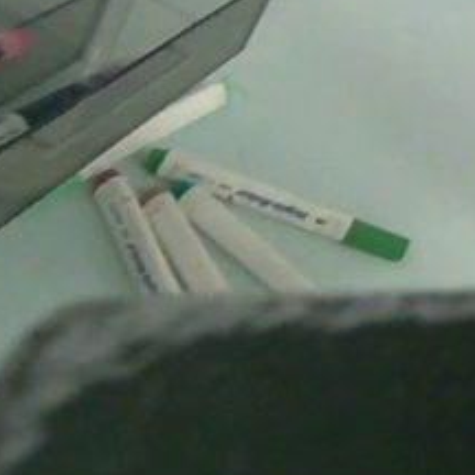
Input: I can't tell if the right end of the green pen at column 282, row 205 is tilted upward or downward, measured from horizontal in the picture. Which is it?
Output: Down
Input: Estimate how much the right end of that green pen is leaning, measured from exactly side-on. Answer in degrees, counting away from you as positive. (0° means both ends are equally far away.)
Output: 2
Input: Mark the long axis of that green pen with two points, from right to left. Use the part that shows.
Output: column 406, row 252 and column 145, row 152
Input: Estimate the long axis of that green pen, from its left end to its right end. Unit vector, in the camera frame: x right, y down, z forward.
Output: [0.91, 0.42, 0.02]
